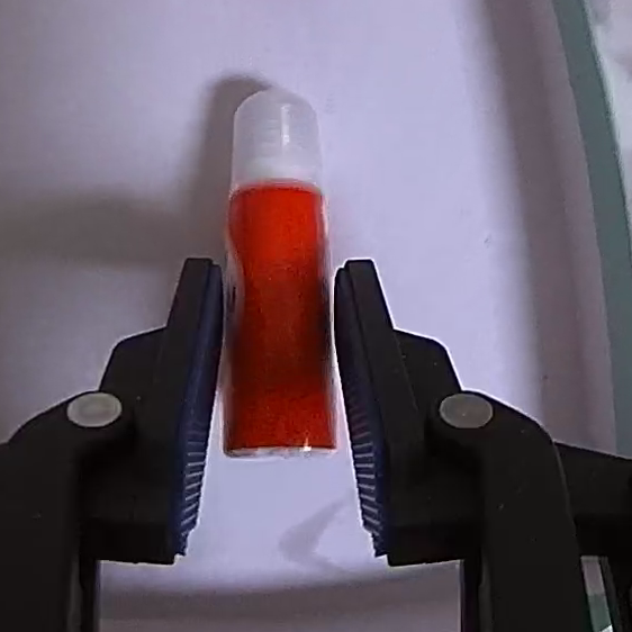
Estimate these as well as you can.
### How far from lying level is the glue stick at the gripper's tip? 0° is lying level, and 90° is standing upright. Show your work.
Ends: lower (278, 454); upper (274, 90)
Axis, upper to lower (right, down, forward): (0.03, 0.97, -0.26)
Up: (0.06, 0.02, -1.00)
Result: 16°

